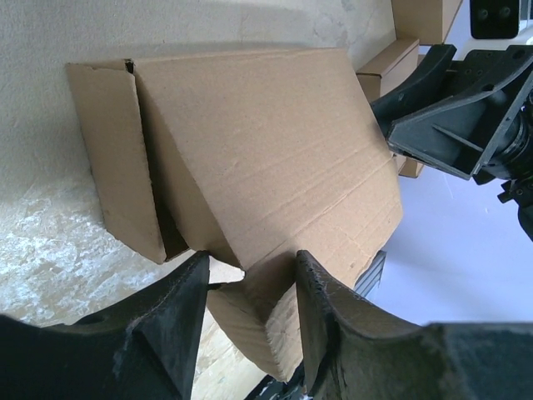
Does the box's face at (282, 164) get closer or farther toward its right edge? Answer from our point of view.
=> Farther
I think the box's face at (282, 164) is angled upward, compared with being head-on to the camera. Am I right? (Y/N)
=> Y
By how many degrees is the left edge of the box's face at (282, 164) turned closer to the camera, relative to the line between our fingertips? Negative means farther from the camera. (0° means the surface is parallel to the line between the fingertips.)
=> 41
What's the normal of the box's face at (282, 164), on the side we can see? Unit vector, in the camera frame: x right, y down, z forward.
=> x=0.65, y=-0.27, z=-0.71
